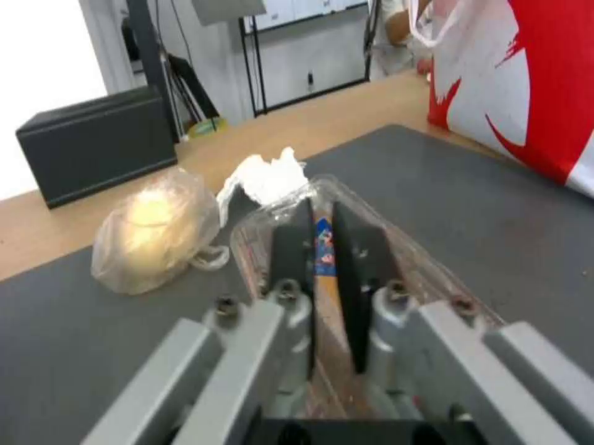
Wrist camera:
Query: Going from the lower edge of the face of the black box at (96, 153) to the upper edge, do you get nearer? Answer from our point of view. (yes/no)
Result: Yes
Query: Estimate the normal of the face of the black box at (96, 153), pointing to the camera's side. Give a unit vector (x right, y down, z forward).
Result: [0.45, 0.39, -0.81]
